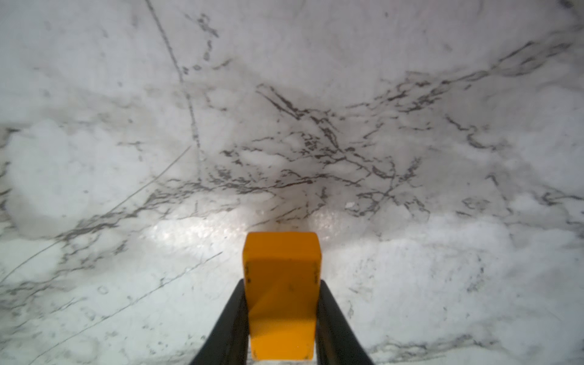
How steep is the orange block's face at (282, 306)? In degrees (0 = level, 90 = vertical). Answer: 2°
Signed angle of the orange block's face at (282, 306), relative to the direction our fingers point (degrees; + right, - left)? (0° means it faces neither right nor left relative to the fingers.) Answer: -2
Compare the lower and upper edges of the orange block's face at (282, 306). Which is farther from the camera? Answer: lower
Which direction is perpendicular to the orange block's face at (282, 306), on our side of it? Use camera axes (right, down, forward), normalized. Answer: x=0.02, y=0.37, z=-0.93
